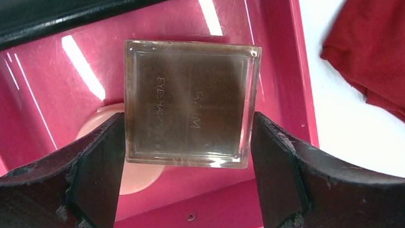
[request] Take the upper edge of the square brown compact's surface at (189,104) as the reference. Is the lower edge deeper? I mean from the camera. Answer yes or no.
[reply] yes
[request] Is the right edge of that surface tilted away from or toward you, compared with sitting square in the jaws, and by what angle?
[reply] away by 1 degree
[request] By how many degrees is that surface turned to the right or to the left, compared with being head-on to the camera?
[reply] 0 degrees
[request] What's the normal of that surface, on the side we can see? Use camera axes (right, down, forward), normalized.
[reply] [0.05, 0.34, -0.94]
